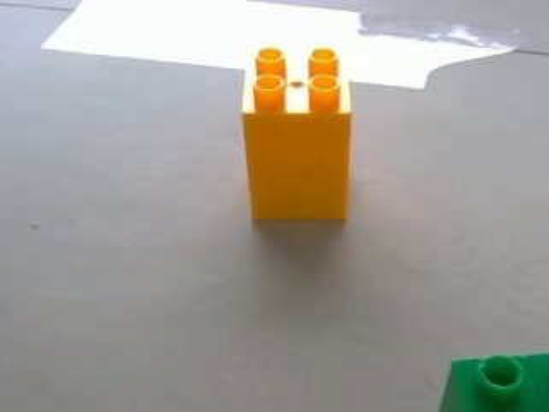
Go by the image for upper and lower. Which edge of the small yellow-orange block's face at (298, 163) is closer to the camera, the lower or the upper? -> Upper.
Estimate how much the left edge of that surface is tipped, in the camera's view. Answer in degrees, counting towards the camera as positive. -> -5
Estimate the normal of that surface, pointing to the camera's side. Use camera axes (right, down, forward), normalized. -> [-0.10, 0.57, -0.81]
